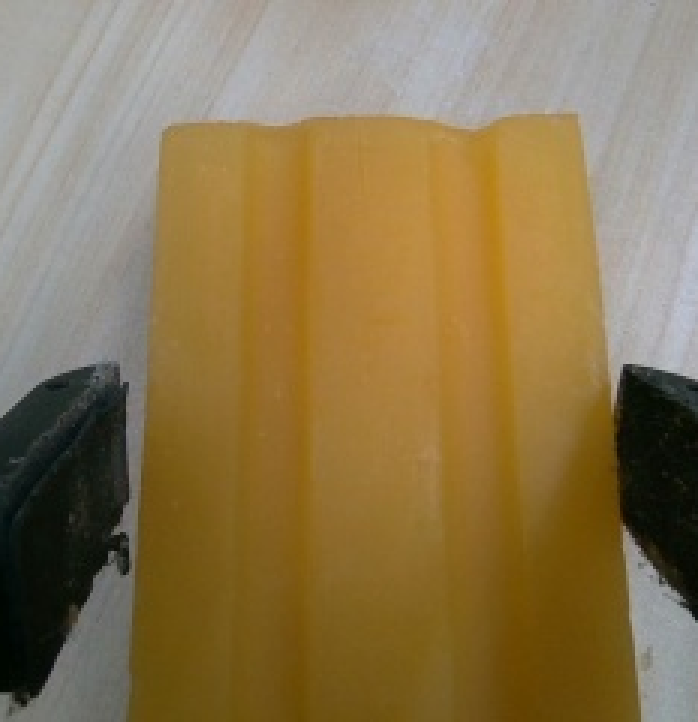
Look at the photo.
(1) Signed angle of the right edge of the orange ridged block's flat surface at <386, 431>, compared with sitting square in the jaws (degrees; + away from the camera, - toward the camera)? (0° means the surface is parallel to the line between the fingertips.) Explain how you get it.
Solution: Normal (right, down, forward): (0.01, -0.22, -0.98)
Line between the fingertips: (1.00, 0.00, 0.06)
Result: -3
